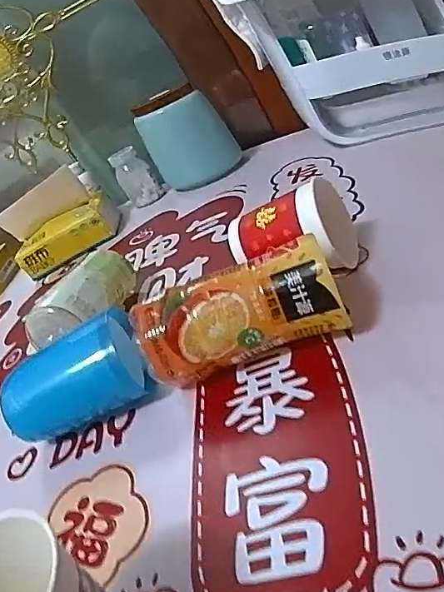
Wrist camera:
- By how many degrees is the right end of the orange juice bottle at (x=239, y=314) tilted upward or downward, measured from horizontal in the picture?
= upward by 23°
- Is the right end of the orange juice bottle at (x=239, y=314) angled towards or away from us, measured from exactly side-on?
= towards us
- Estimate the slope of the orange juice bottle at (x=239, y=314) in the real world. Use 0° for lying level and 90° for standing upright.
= 2°
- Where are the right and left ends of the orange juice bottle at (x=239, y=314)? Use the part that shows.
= (x=333, y=276) and (x=146, y=357)
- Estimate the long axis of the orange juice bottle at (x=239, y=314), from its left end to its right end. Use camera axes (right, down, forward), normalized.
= (0.89, -0.42, -0.15)
